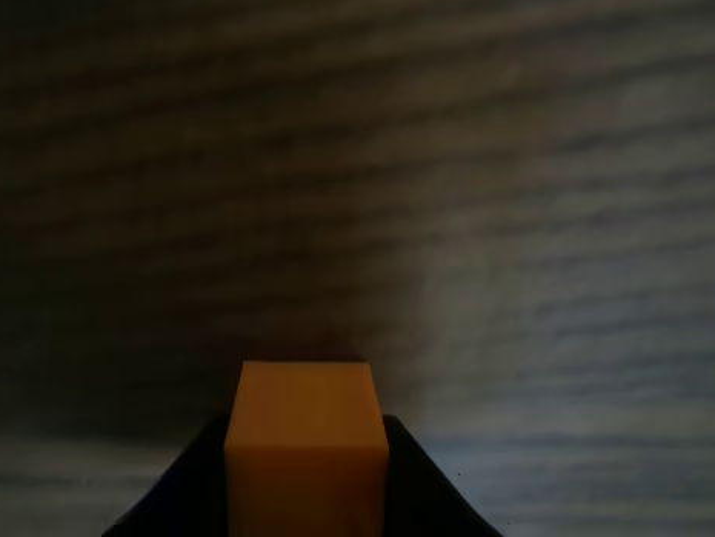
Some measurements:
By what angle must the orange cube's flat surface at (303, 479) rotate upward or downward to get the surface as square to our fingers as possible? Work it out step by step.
Normal (right, down, forward): [0.13, 0.26, -0.96]
Fingers: [-0.04, -0.46, 0.89]
Result: Turn it down by 12°
